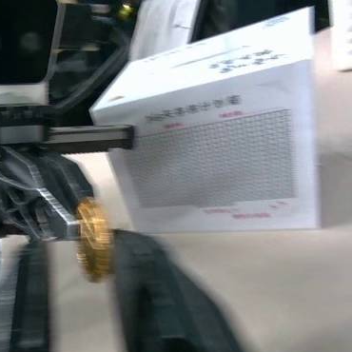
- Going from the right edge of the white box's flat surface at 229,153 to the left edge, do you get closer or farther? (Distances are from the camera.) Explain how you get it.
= Normal (right, down, forward): x=-0.34, y=0.47, z=-0.82
Result: Farther.
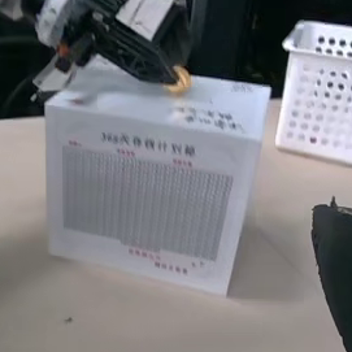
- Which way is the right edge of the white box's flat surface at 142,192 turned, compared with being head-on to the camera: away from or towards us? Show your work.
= Normal (right, down, forward): x=-0.28, y=0.33, z=-0.90
Result: Towards.
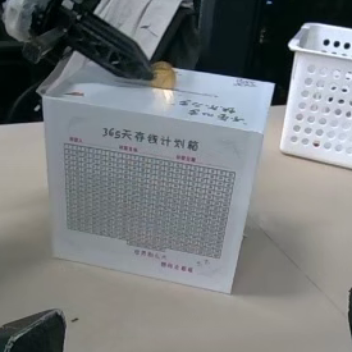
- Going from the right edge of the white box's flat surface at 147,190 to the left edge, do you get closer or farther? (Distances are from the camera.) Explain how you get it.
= Normal (right, down, forward): x=-0.30, y=0.31, z=-0.90
Result: Farther.
